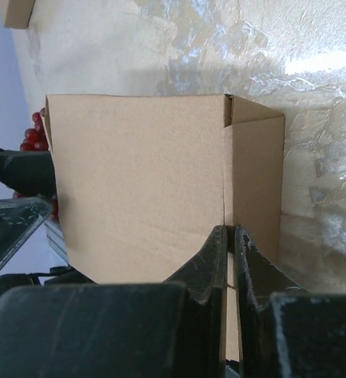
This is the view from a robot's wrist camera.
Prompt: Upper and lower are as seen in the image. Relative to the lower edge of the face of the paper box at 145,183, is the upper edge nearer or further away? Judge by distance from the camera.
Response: Nearer.

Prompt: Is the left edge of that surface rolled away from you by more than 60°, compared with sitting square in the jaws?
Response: No.

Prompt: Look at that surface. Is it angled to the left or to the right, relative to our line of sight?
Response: Left.

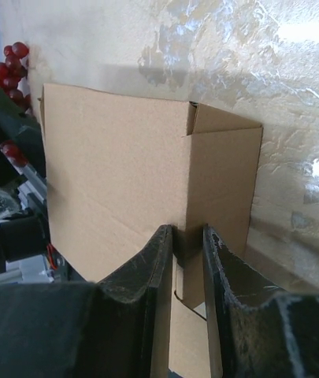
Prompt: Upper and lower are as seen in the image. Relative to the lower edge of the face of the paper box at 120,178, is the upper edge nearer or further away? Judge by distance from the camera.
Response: Nearer.

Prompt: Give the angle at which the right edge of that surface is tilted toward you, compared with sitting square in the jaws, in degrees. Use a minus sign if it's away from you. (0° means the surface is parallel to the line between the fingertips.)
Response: 47

